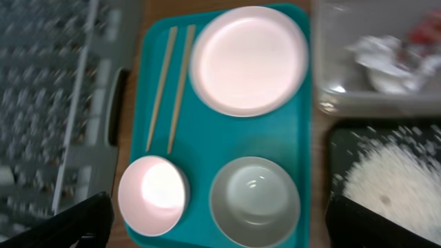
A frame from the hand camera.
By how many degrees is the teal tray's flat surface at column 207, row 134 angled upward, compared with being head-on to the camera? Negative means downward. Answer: 5
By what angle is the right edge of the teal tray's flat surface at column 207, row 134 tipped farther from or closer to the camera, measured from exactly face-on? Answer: closer by 20°
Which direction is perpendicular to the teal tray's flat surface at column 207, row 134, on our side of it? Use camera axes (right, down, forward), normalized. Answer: [-0.28, -0.12, -0.95]
